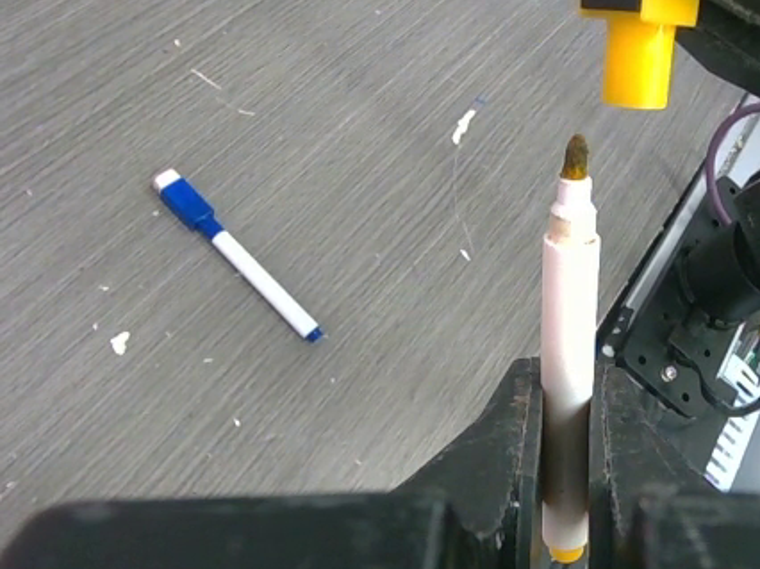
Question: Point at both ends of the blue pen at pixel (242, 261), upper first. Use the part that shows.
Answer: (158, 176) and (318, 338)

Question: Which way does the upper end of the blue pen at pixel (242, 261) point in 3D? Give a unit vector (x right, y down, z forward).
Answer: x=-0.68, y=-0.73, z=0.04

